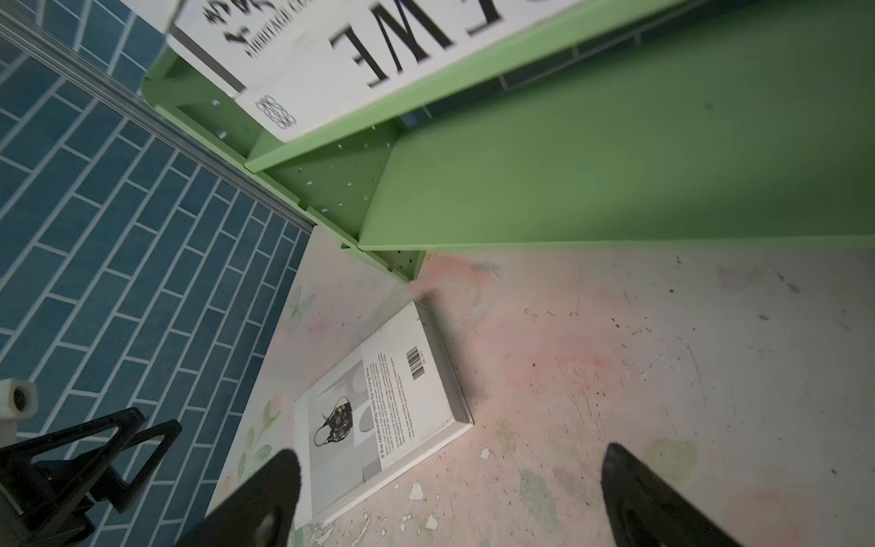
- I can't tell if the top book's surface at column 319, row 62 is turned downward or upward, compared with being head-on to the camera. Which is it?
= downward
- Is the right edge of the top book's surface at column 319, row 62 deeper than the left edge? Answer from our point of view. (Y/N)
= N
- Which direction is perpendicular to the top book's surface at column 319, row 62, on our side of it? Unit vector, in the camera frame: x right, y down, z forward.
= (-0.32, 0.88, -0.35)
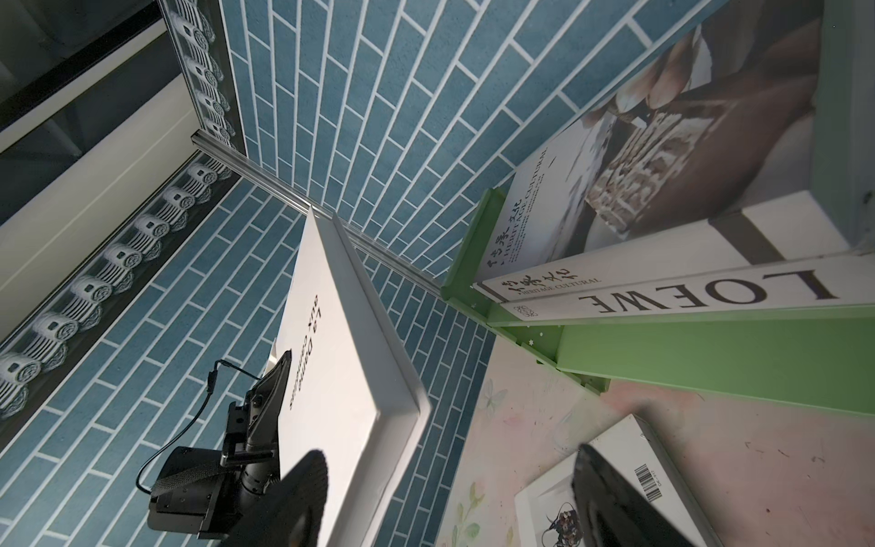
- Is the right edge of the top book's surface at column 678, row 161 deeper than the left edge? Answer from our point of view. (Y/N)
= N
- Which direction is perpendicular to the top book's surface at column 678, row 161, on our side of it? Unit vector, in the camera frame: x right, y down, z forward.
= (-0.84, -0.47, -0.27)
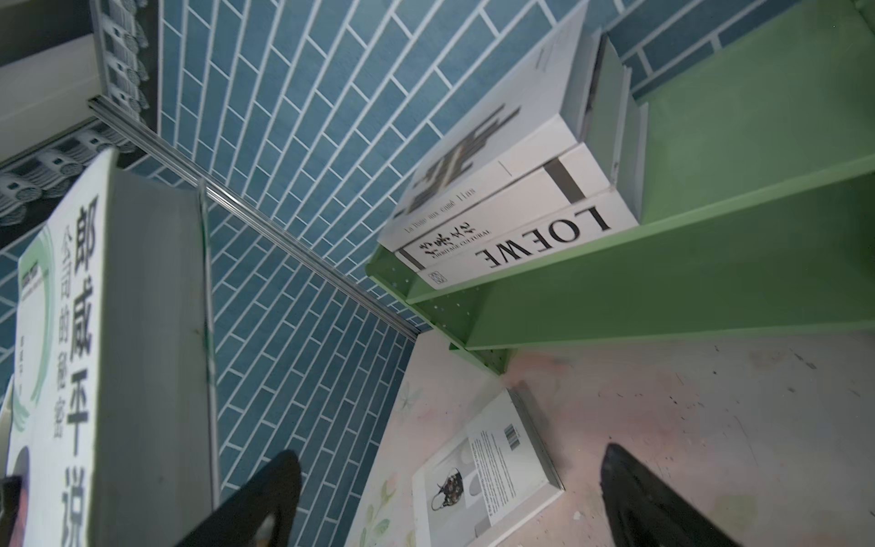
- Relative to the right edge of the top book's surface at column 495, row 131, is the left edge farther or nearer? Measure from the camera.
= farther
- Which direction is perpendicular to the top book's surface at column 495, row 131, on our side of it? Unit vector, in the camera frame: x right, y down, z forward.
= (-0.73, -0.55, -0.40)
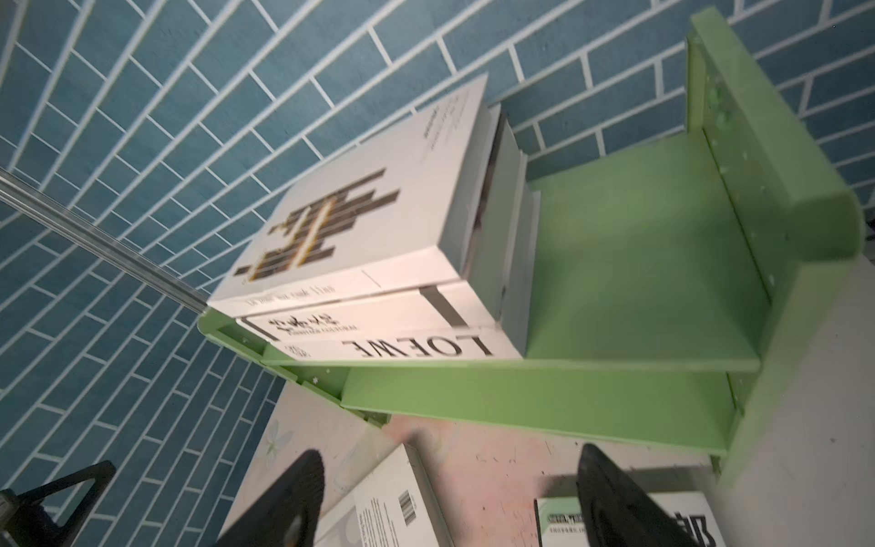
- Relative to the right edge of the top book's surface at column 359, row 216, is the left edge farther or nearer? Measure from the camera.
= farther
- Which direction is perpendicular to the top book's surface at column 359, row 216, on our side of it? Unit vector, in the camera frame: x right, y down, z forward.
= (-0.53, -0.58, -0.63)
